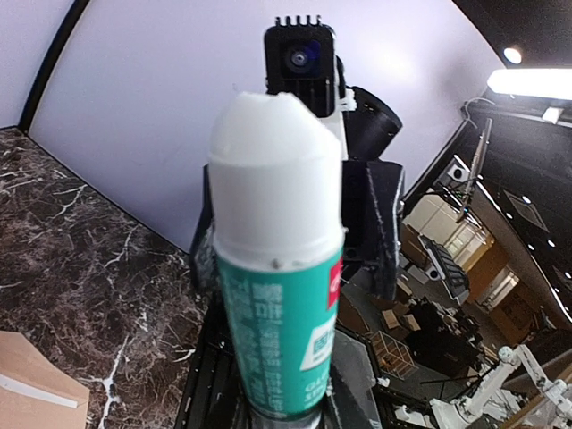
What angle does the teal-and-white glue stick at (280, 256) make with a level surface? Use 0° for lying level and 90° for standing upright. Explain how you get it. Ends: lower (283, 420); upper (278, 92)
Axis, upper to lower (right, down, forward): [0.01, 0.95, 0.32]
Up: [0.60, -0.75, -0.27]
Result: 53 degrees.
